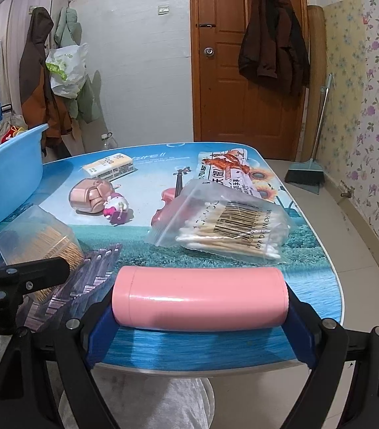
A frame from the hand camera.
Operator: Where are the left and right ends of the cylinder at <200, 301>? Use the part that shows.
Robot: <112, 294> and <288, 298>
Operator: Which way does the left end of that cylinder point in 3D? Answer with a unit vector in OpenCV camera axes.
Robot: [-1.00, -0.03, 0.05]
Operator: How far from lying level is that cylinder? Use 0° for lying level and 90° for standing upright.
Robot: 2 degrees
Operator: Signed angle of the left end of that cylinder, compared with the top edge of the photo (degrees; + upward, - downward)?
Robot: 1
